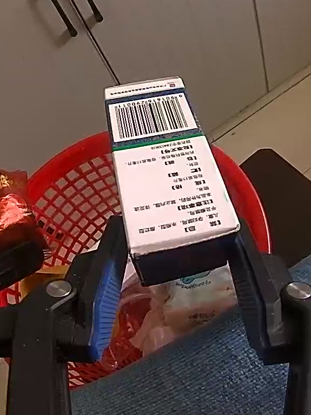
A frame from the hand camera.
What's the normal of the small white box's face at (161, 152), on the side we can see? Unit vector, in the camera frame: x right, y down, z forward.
(-0.05, -0.46, -0.89)
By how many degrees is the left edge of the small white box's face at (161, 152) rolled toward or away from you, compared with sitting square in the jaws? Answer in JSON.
{"direction": "none", "degrees": 0}
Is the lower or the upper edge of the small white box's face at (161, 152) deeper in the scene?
The upper edge
